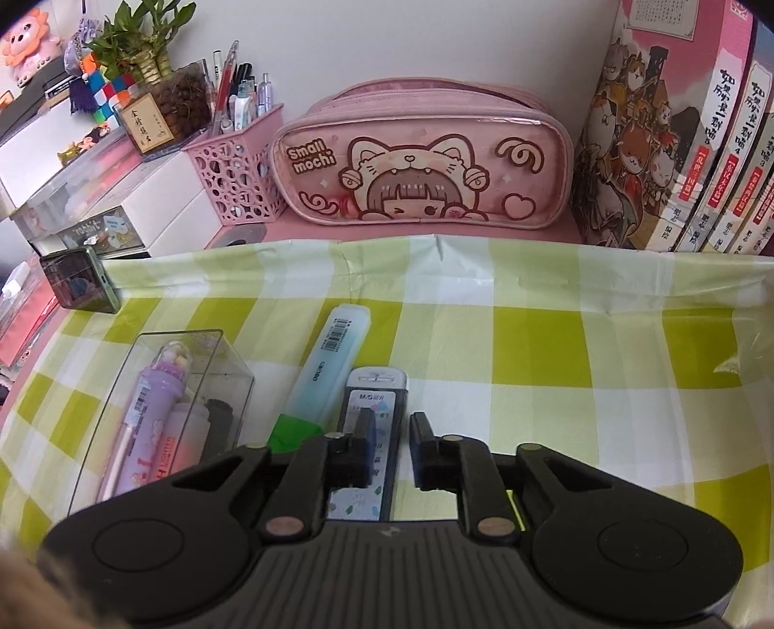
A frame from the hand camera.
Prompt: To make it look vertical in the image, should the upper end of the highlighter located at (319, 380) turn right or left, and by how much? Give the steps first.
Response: Ends: upper (359, 303); lower (281, 457)
Result: turn it 27° left

